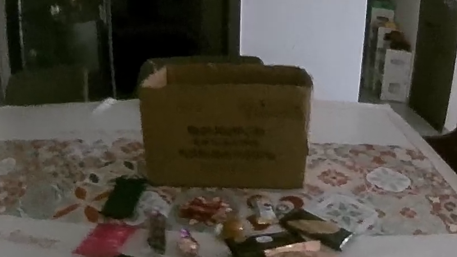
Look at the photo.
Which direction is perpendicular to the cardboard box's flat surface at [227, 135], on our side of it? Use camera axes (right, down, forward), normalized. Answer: [-0.11, 0.37, -0.92]
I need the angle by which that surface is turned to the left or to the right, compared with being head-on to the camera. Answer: 7 degrees left
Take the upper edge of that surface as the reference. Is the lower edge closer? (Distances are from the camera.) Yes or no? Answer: no
